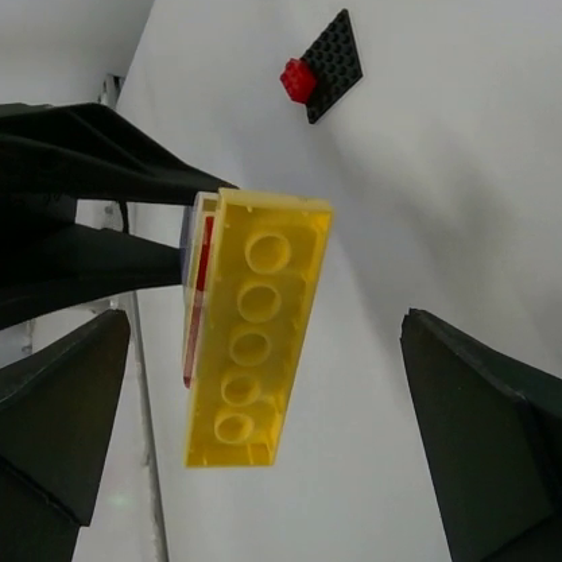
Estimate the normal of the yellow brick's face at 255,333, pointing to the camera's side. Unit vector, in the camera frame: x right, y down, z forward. x=0.15, y=0.46, z=-0.88
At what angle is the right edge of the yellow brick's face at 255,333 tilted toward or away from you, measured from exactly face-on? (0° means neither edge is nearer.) 8° away from me.
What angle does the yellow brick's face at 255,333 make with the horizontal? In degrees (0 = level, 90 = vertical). 72°.
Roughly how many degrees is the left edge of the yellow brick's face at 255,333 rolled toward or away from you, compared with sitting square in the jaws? 8° toward me.
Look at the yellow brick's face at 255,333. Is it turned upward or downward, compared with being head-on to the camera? Downward.
